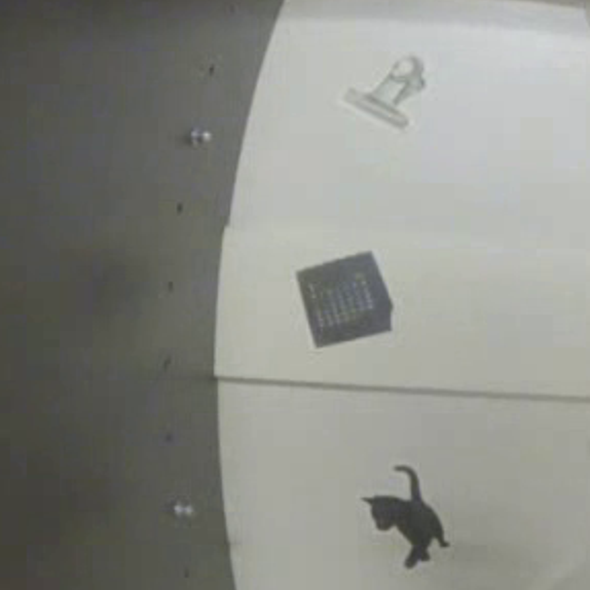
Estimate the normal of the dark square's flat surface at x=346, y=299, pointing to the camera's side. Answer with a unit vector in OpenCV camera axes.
x=-0.26, y=-0.07, z=-0.96
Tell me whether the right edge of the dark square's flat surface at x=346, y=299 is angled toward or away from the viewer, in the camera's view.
toward
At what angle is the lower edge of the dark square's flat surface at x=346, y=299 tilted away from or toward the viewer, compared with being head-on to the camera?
toward by 4 deg
